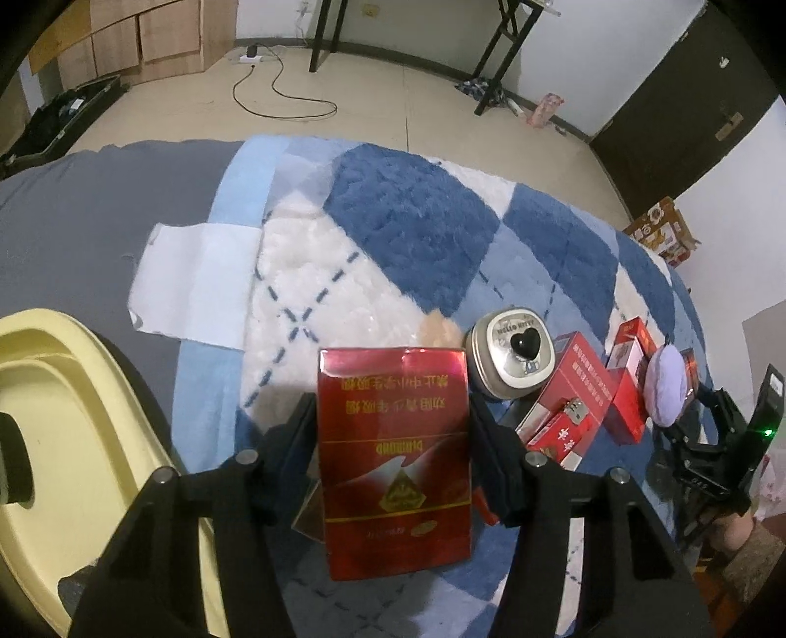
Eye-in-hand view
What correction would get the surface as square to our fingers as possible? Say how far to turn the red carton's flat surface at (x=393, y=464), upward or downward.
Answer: Turn it down by 31°.
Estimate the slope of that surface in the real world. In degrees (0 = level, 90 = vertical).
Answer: 1°.
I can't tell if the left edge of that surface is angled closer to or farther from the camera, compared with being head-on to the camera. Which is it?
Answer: Closer.
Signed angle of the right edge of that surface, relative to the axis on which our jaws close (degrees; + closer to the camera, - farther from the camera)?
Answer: -13
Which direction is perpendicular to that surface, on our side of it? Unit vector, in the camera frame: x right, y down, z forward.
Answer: [0.25, -0.28, -0.93]
